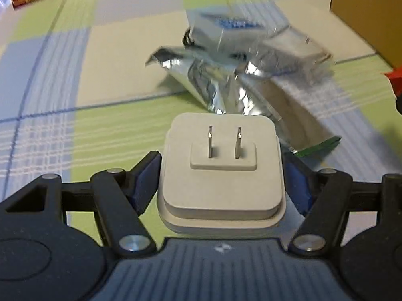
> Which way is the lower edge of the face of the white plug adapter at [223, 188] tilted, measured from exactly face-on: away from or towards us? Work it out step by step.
Normal (right, down, forward): (-0.04, -0.58, -0.81)
Result: towards us
